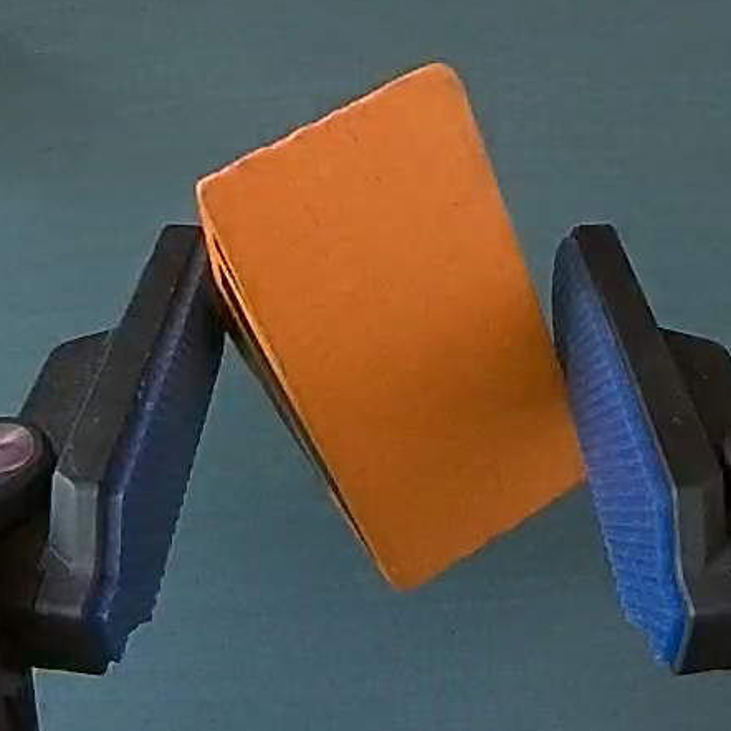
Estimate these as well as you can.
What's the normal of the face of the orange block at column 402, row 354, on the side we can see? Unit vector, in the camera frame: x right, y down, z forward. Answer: (0.36, 0.42, -0.84)
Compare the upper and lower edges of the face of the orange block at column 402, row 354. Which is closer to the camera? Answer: Upper
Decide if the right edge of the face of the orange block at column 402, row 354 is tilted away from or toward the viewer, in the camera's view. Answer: Away
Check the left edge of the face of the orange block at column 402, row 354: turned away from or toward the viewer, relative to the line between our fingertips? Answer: Toward
